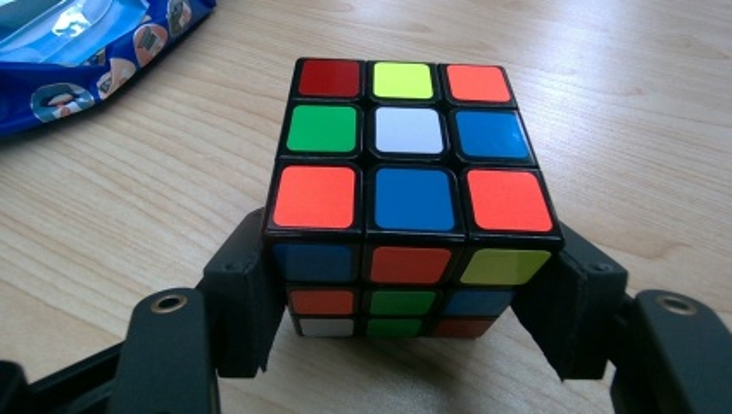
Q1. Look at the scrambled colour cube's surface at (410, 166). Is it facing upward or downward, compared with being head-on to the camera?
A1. up

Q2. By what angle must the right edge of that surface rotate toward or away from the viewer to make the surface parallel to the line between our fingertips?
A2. turn it toward the viewer by 2 deg

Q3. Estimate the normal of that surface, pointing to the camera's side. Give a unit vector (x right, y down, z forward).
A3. x=0.05, y=-0.54, z=-0.84

